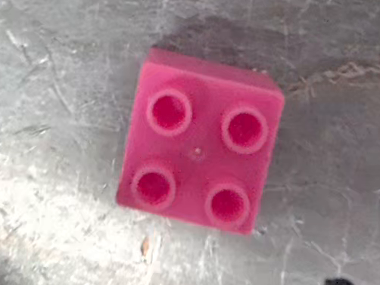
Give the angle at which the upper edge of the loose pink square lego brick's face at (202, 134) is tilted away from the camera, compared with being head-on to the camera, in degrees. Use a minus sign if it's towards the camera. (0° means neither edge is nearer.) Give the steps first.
Normal (right, down, forward): [0.01, 0.29, -0.96]
Result: -16
